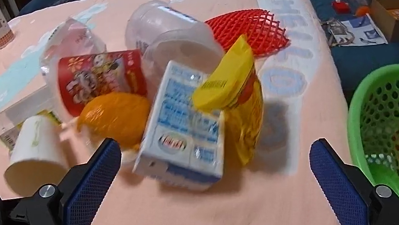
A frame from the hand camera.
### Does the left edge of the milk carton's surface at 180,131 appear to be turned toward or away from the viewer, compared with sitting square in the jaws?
Toward the viewer.

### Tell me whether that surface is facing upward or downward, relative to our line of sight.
Upward.

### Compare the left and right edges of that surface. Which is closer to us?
The left edge.

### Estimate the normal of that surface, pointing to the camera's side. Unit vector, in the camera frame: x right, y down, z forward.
(0.40, -0.55, -0.73)

